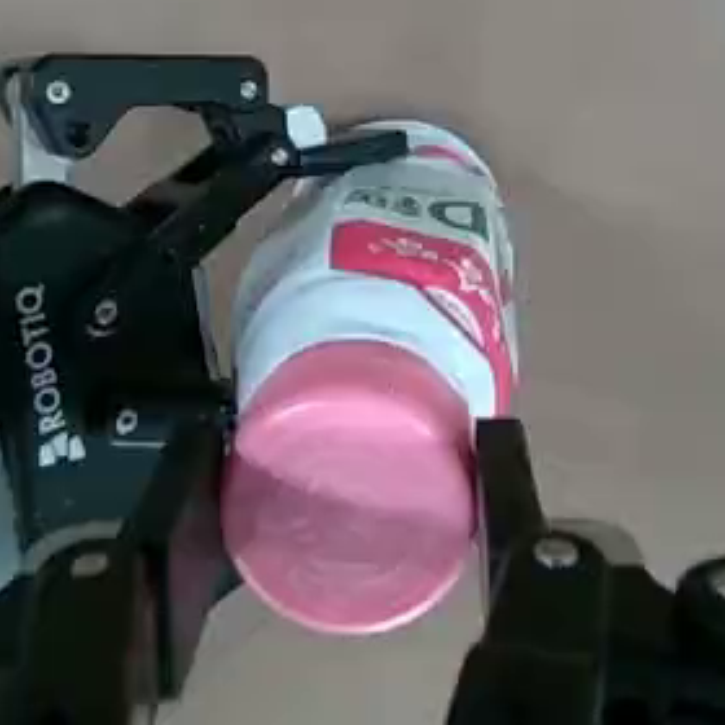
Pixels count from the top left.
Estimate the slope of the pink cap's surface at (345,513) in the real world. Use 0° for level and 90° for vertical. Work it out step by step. Normal (right, down, forward): [-0.02, 0.22, -0.97]
Up: [-0.08, 0.35, -0.93]
Result: 9°
